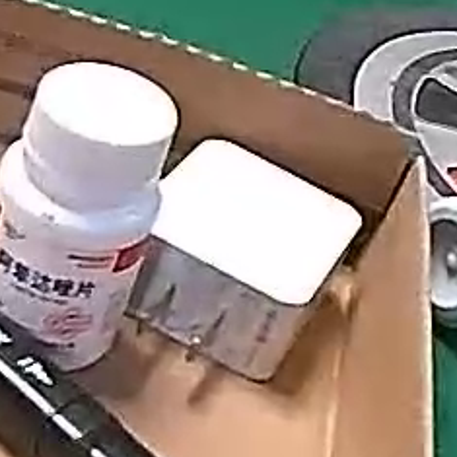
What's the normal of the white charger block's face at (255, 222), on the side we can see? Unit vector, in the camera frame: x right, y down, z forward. [0.33, -0.76, -0.55]
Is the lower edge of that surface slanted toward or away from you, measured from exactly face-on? toward
